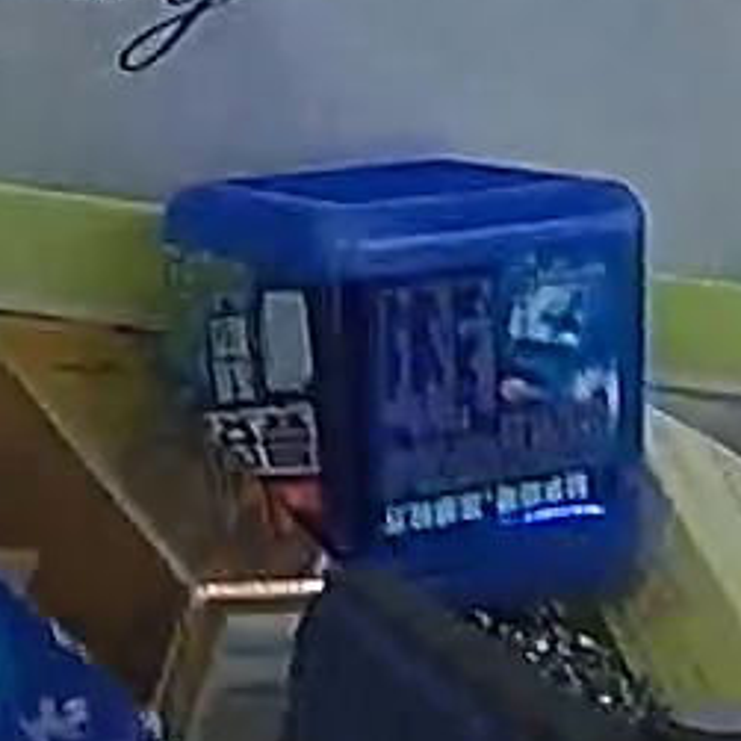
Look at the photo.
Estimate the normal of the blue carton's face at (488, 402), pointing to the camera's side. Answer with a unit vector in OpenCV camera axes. (0.52, 0.14, -0.85)
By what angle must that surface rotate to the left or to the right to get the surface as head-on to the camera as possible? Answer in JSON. {"turn": "left", "degrees": 35}
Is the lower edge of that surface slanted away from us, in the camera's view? Yes
